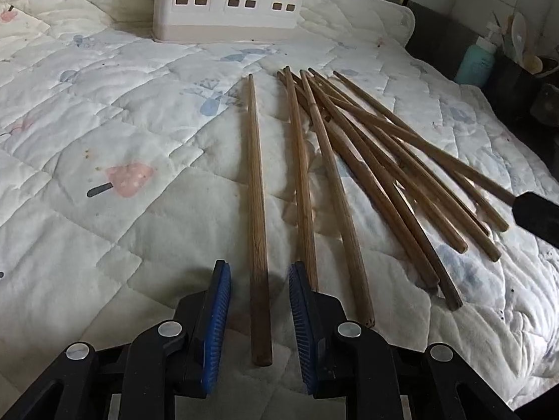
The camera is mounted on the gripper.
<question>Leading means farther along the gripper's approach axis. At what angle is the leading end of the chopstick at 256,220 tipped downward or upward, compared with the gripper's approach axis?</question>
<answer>30° upward.</answer>
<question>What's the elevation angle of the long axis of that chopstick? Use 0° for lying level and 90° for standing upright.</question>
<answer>0°.</answer>
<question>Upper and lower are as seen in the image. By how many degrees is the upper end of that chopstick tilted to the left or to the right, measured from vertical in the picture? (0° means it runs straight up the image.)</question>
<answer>2° to the left.</answer>
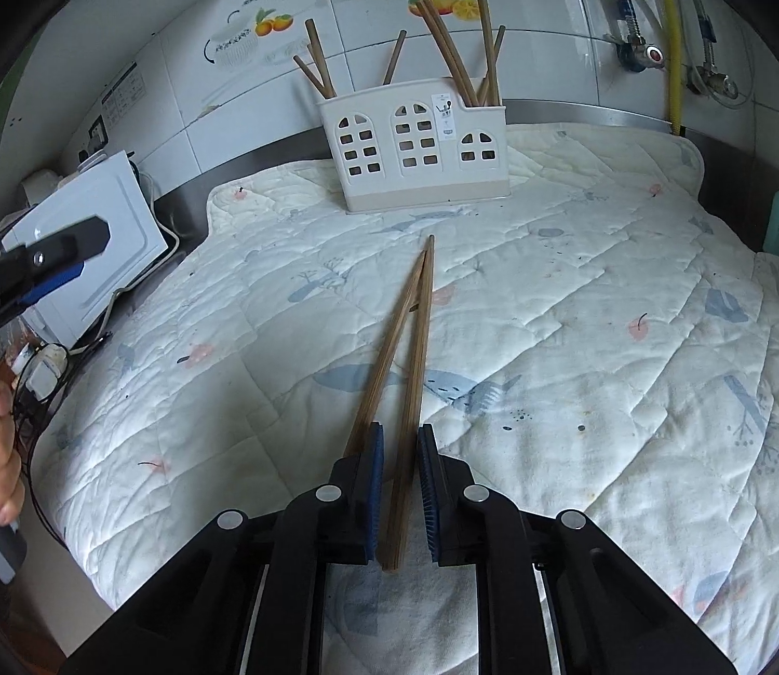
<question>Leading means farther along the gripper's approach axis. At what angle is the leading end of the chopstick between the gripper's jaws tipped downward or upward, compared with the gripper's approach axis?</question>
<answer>31° upward.</answer>
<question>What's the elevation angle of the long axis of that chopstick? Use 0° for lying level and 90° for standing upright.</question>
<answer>0°.</answer>
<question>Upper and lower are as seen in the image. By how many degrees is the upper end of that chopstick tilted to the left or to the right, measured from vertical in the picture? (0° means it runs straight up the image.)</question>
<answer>7° to the right.</answer>
